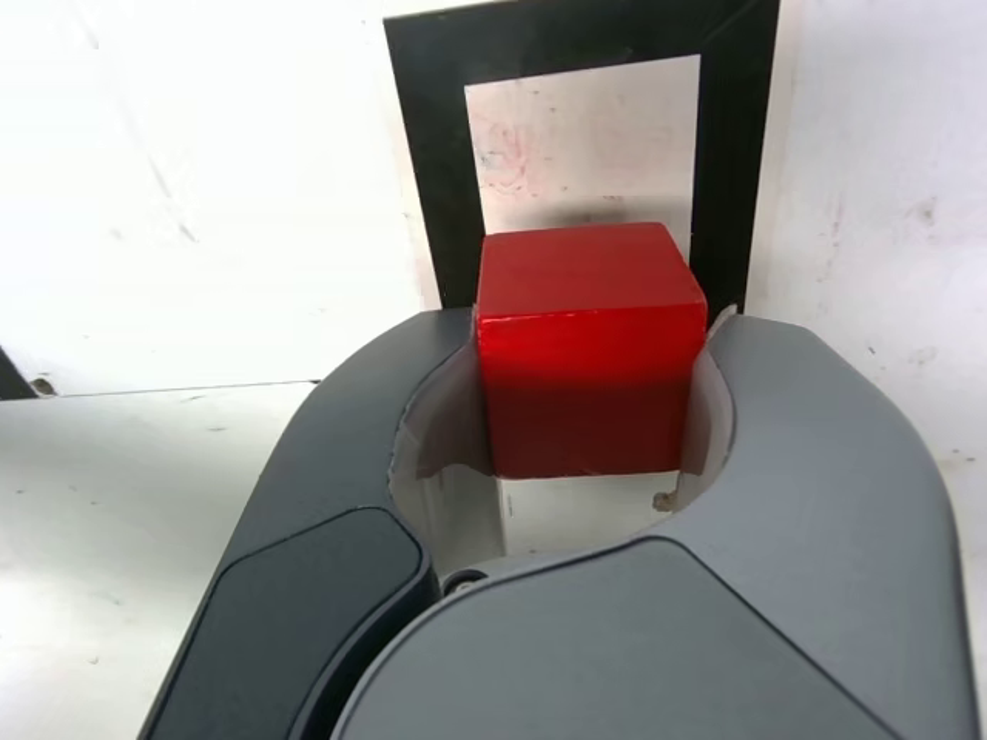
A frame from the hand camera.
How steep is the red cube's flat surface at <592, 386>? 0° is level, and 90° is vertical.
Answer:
8°.
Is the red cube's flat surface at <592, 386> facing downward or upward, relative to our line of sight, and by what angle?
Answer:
30° down.
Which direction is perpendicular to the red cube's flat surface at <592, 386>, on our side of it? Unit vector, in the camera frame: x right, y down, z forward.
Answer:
(-0.06, 0.47, -0.88)
